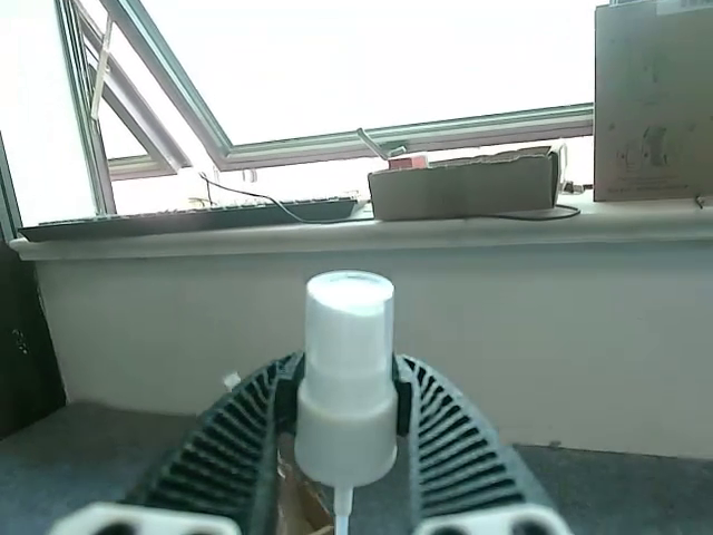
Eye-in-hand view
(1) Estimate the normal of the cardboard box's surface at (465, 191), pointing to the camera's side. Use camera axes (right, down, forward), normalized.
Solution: (-0.36, 0.29, -0.89)
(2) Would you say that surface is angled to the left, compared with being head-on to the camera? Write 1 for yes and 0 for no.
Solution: 1
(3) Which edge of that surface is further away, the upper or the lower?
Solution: lower
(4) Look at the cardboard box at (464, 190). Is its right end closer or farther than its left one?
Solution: closer
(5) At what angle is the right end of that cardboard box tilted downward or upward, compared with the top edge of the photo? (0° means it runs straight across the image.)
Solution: 8° up
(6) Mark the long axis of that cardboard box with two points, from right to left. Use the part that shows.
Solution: (565, 175) and (371, 202)
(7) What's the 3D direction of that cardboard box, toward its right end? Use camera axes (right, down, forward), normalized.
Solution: (0.92, -0.08, -0.39)
